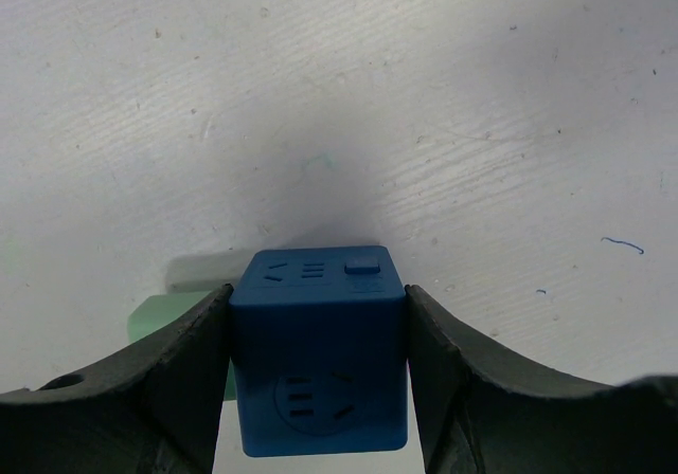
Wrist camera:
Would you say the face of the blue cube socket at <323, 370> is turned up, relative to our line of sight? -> nope
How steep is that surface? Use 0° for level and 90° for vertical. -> 6°
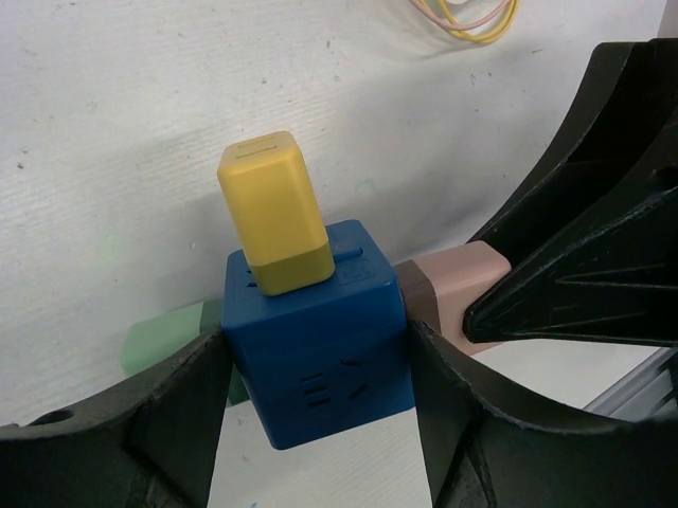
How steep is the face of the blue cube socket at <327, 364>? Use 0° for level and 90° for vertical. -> 19°
